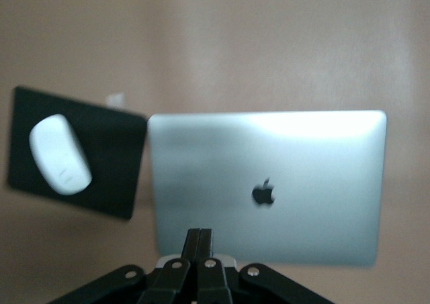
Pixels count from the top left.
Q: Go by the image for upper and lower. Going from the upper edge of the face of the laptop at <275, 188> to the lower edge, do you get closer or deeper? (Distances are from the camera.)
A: deeper
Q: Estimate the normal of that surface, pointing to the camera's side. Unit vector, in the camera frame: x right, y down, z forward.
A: x=-0.11, y=0.18, z=-0.98
